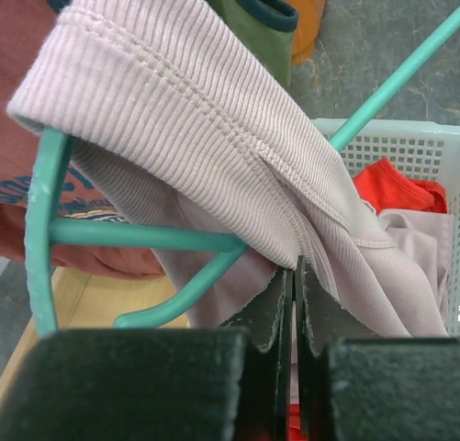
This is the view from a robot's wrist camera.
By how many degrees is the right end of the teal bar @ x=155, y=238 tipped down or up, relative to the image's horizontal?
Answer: Down by 5°.
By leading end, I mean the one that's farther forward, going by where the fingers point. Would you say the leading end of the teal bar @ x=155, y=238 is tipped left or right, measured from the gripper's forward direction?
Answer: Right.
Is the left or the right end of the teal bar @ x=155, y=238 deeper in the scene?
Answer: Right.
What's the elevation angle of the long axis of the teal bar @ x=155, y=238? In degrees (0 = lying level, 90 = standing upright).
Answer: 52°.
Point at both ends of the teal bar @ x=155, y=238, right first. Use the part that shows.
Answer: x=243, y=245 and x=50, y=229
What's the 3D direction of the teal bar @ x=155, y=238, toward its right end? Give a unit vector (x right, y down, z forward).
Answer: (0.85, 0.11, 0.52)
